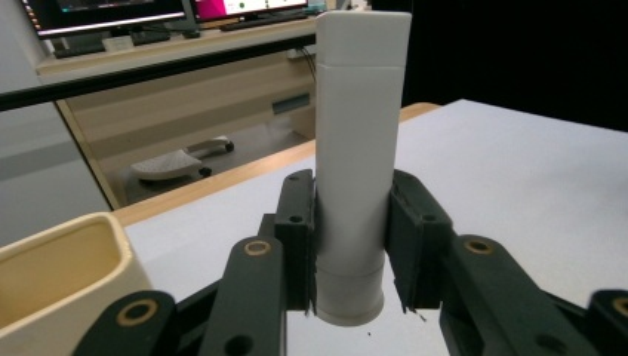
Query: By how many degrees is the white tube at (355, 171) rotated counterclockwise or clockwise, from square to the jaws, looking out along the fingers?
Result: 1 deg clockwise
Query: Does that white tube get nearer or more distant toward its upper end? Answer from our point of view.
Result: Nearer
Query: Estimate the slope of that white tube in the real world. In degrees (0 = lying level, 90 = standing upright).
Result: 76 deg
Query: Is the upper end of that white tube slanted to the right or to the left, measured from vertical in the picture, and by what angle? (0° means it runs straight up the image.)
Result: 3 deg to the right
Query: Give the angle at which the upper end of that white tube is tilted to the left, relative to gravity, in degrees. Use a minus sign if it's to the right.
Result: -7
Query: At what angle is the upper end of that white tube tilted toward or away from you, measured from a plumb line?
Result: 13 deg away from me
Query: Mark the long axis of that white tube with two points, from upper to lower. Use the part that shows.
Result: (362, 12) and (347, 325)
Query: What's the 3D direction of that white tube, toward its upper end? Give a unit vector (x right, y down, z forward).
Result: [0.01, -0.96, -0.30]
